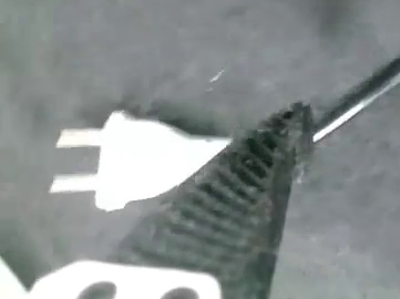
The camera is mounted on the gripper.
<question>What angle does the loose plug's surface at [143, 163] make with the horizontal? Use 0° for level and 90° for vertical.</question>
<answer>1°</answer>
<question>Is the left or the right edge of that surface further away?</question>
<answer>left</answer>
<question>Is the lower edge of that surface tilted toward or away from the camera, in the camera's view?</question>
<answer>away</answer>
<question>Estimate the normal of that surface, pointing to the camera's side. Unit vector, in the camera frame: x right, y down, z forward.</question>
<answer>x=-0.33, y=0.60, z=-0.73</answer>
